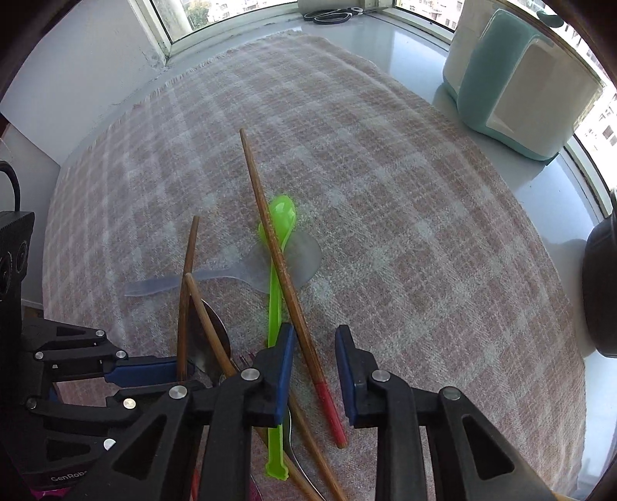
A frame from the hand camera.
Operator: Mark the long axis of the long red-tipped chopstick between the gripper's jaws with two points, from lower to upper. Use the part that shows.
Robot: [344, 447] and [241, 128]
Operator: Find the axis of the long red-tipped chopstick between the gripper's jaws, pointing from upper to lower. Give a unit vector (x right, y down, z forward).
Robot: (0.32, 0.89, -0.33)
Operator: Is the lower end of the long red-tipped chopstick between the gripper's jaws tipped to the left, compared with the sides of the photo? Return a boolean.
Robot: False
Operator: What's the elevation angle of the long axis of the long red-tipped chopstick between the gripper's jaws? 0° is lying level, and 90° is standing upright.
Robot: 0 degrees
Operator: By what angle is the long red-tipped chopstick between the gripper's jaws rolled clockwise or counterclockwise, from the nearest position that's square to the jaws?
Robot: CCW by 22 degrees
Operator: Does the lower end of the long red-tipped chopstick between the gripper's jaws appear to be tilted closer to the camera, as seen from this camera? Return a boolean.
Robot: True
